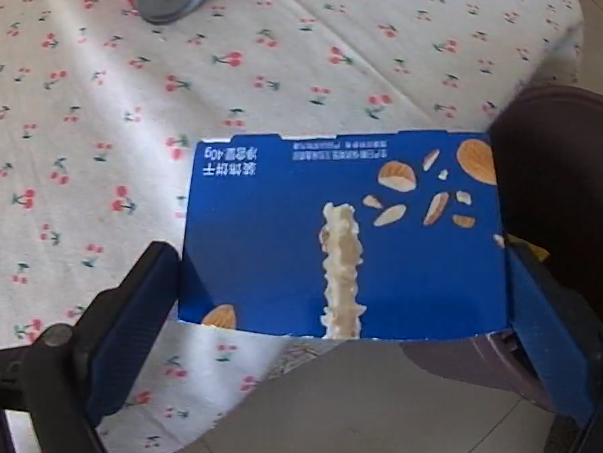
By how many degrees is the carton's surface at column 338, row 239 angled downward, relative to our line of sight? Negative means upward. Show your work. Normal (right, down, forward): [-0.18, -0.23, -0.96]
Result: -12
